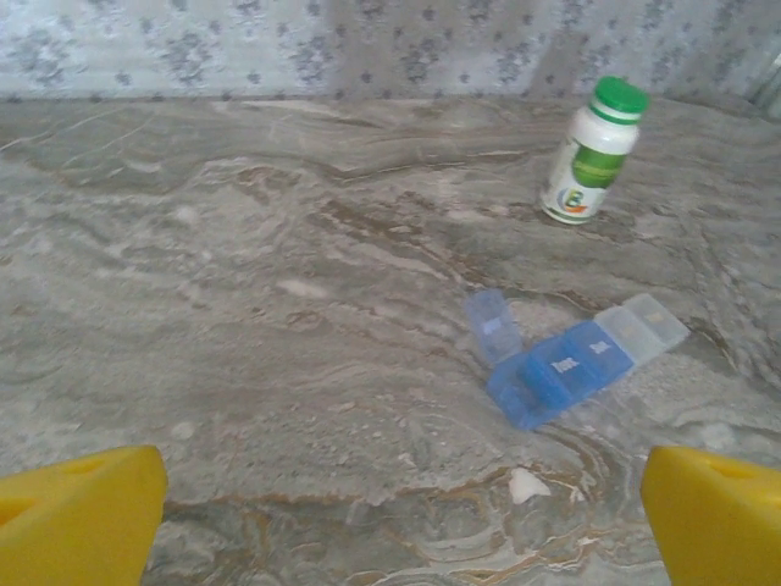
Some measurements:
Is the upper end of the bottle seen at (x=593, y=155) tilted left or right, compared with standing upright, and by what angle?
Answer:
3° left
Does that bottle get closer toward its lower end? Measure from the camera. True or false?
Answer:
False
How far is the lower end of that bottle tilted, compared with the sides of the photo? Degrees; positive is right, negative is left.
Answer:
-24
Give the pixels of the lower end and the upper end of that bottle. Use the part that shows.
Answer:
(x=563, y=222) and (x=626, y=81)
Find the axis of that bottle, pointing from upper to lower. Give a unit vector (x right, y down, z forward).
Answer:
[-0.13, 0.73, 0.67]
